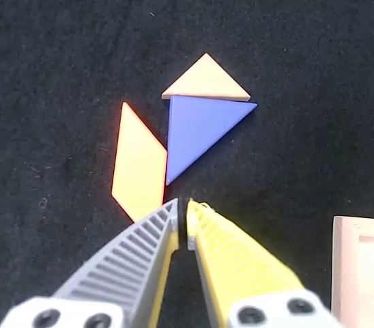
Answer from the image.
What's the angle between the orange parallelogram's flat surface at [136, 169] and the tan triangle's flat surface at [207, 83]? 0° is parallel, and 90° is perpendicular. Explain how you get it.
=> Normal (right, down, forward): x=-0.11, y=-0.04, z=-0.99
Other normal: x=0.06, y=-0.11, z=-0.99
Result: 11 degrees.
